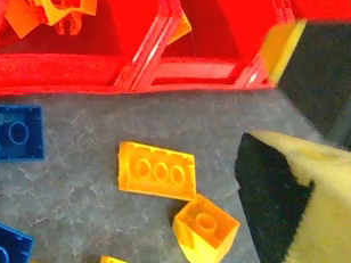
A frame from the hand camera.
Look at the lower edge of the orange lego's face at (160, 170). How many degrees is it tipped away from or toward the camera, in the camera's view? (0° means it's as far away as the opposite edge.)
0°
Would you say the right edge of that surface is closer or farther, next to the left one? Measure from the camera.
Farther
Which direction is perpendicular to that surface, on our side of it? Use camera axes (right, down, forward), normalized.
[0.69, -0.07, -0.72]
